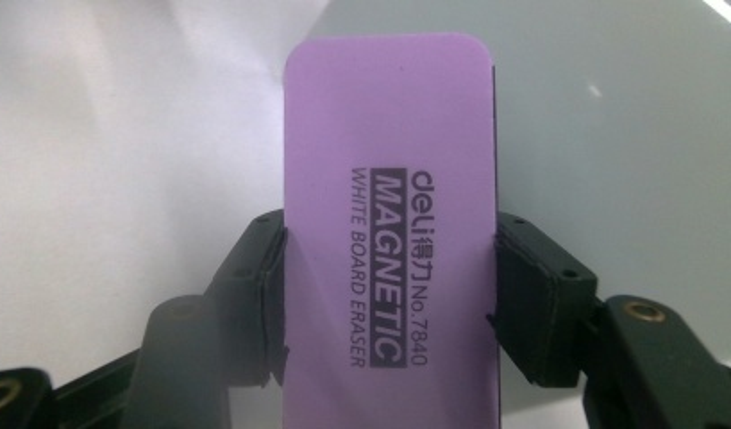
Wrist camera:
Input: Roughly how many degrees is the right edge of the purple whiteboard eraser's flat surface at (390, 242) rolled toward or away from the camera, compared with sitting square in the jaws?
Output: 4 degrees toward
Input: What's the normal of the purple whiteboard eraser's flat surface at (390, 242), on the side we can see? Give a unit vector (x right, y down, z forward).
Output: [-0.03, -0.05, -1.00]
